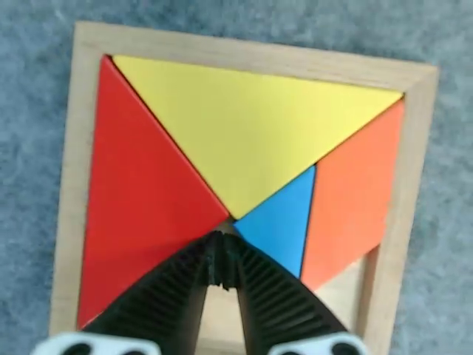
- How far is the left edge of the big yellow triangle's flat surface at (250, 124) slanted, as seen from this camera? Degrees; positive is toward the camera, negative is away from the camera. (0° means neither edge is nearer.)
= -1
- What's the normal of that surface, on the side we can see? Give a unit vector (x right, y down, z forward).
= (-0.05, 0.03, -1.00)
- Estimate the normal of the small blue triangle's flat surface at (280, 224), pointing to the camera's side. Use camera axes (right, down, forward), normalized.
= (-0.06, 0.10, -0.99)
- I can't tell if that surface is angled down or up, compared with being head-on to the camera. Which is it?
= Down.
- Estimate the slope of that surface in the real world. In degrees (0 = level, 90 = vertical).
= 2°.
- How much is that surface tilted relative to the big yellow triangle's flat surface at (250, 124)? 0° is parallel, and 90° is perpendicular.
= 4°.
